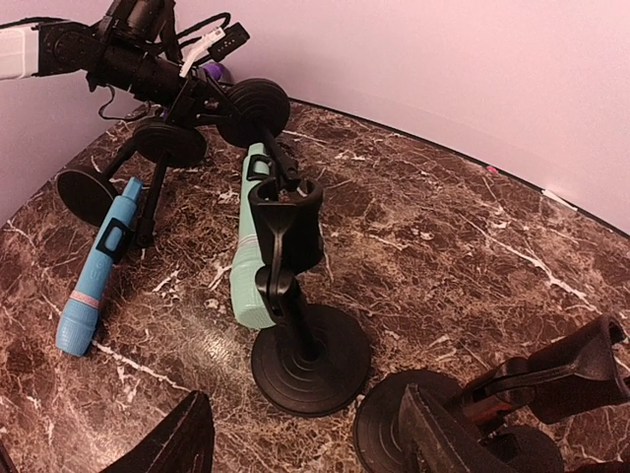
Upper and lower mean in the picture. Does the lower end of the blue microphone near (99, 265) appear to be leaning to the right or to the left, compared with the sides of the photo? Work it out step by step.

Ends: lower (69, 353); upper (138, 180)
Result: To the left.

